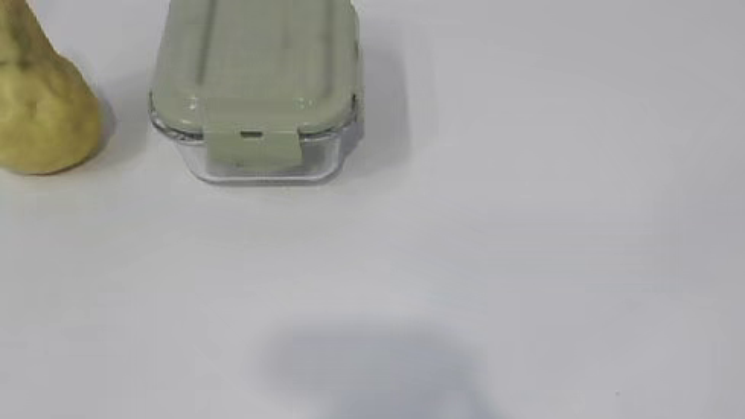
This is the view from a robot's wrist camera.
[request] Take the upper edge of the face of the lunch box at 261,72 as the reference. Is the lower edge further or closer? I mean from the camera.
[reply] Closer.
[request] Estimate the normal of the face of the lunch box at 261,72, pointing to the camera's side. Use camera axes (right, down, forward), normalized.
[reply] (0.02, -0.72, -0.70)
